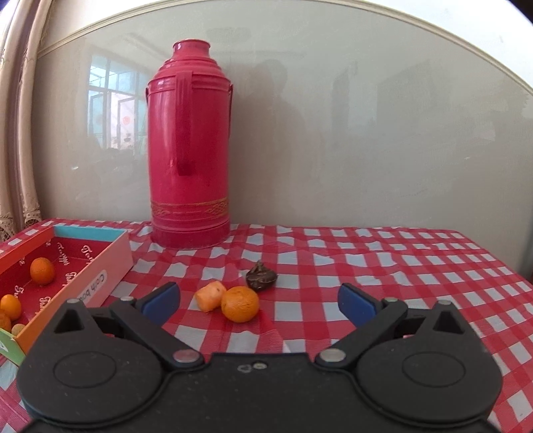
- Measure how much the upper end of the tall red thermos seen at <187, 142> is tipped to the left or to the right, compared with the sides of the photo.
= 0°
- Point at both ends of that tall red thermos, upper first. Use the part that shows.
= <192, 39> and <191, 248>
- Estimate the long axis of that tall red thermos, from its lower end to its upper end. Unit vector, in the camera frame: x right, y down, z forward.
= x=0.06, y=-0.94, z=-0.34
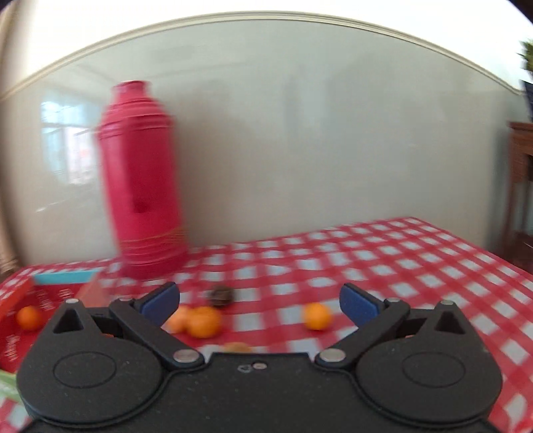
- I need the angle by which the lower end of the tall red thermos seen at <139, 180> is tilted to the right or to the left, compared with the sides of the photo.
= 9° right
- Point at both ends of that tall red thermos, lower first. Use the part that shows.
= <161, 278> and <129, 80>
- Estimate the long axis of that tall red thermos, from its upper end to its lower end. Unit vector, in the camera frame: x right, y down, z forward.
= x=0.09, y=0.96, z=0.28
